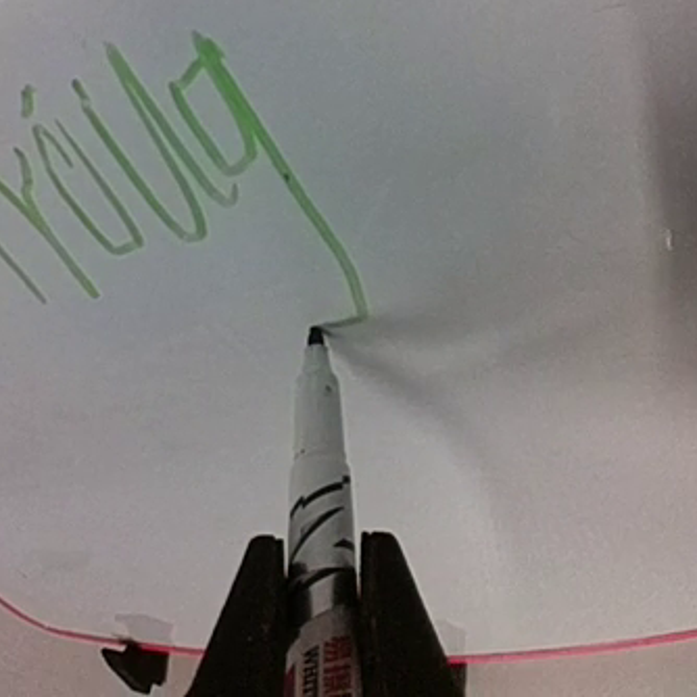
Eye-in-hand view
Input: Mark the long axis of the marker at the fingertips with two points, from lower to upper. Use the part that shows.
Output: (322, 696) and (316, 328)
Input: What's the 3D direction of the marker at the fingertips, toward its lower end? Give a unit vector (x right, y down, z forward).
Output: x=0.05, y=0.42, z=-0.90
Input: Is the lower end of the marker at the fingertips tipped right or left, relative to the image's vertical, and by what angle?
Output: Right by 1 deg
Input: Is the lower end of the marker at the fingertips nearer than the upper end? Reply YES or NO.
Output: YES
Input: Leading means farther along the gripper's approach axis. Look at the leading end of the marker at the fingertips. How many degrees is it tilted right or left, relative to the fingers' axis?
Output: Left by 1 deg
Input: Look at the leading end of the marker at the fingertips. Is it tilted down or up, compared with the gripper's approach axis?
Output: Down
